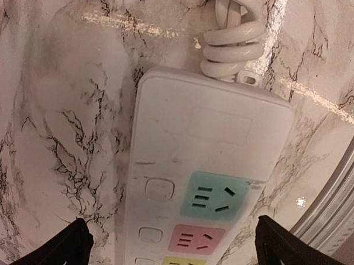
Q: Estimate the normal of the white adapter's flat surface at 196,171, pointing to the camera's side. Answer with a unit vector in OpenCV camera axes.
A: [-0.02, 0.40, -0.92]
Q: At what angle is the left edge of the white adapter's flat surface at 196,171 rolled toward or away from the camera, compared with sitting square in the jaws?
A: 2 deg away
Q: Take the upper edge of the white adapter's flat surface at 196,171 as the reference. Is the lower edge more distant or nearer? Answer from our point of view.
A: more distant
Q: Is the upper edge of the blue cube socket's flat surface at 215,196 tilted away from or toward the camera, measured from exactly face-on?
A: toward
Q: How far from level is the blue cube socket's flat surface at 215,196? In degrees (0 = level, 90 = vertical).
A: 0 deg
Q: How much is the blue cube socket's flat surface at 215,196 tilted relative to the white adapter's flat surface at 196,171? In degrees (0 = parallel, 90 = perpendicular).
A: 0 deg
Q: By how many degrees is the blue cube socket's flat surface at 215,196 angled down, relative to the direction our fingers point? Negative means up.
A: -2
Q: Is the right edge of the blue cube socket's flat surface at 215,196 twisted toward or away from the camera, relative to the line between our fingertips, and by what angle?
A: 2 deg toward
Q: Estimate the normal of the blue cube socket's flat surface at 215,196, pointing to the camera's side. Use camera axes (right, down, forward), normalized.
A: [-0.02, 0.40, -0.92]
